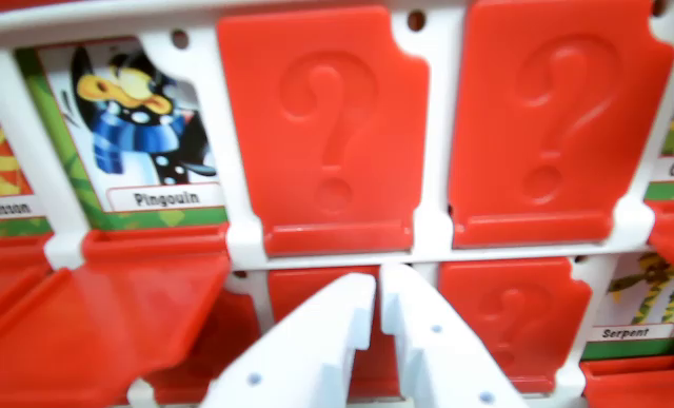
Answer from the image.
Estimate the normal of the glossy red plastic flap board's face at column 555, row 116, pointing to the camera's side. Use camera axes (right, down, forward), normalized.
(-0.03, 0.41, -0.91)
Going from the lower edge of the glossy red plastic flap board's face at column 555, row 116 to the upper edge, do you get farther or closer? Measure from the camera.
closer
